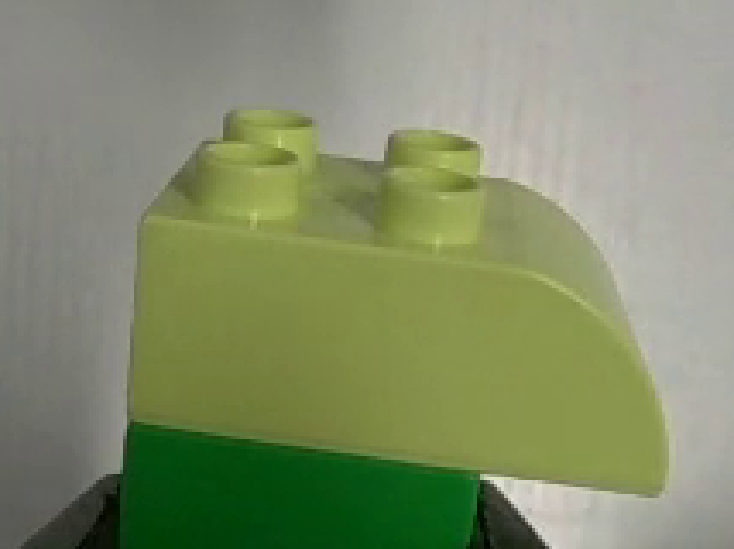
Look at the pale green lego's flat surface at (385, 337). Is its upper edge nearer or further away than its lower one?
nearer
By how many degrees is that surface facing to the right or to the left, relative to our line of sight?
3° left
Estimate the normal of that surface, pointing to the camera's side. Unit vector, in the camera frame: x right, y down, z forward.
x=-0.06, y=0.26, z=-0.96
